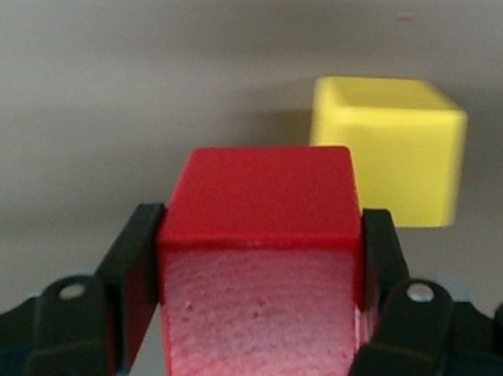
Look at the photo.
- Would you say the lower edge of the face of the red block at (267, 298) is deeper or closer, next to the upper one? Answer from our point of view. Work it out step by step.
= Normal (right, down, forward): (-0.12, 0.44, -0.89)
Result: Deeper.
